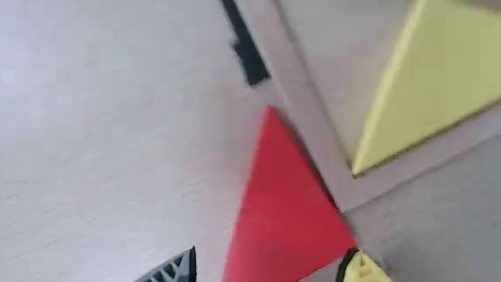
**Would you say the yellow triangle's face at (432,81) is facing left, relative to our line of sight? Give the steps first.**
Normal (right, down, forward): x=0.07, y=0.06, z=-1.00
Result: no

